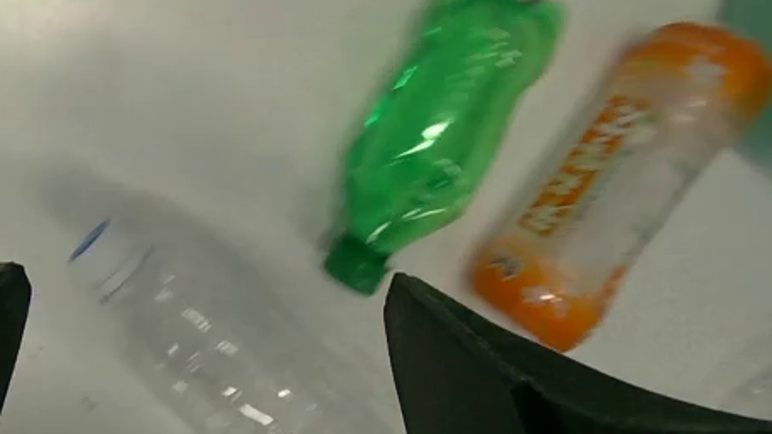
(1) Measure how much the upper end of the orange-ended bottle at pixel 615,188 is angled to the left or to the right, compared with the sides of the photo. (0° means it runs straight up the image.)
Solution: 37° right
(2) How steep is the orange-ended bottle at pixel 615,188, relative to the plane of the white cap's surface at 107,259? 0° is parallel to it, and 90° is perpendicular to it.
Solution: 1°
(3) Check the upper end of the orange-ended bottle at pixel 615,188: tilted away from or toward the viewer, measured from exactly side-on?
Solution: Away
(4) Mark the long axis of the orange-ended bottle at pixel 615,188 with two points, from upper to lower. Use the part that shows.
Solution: 732,33 and 514,323
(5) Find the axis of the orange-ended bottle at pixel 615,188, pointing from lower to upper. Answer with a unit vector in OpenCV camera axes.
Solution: [0.59, -0.81, 0.08]
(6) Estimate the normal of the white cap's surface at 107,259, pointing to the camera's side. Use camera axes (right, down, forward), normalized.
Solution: [0.42, 0.24, -0.88]
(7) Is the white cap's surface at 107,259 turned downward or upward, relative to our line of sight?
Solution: Down
